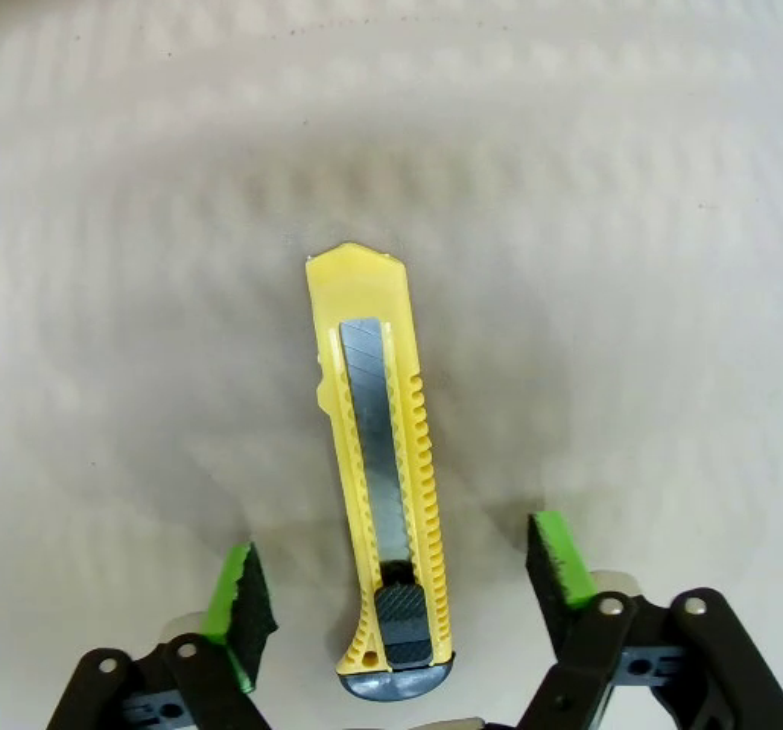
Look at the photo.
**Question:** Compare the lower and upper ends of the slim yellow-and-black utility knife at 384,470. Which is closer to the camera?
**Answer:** The upper end.

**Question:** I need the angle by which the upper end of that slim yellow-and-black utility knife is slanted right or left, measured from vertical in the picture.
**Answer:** Left by 8°.

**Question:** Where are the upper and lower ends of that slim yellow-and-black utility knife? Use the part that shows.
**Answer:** 352,243 and 415,698

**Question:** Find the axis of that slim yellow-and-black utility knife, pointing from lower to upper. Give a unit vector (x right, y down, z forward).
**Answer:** (-0.13, -0.96, -0.27)

